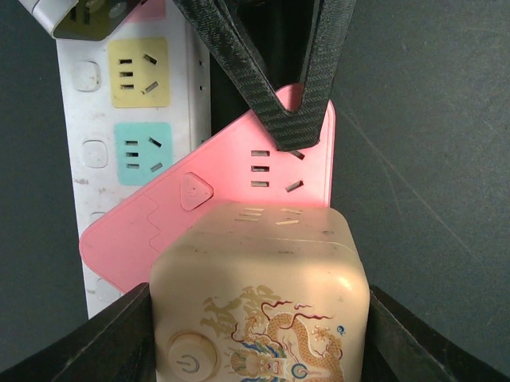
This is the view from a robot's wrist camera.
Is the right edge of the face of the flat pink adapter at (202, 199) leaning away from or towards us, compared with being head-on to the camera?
towards us
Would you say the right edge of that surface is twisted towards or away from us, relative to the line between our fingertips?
towards us
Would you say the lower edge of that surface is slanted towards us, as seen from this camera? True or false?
false
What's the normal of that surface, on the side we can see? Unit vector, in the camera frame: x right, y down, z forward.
[-0.17, 0.21, -0.96]
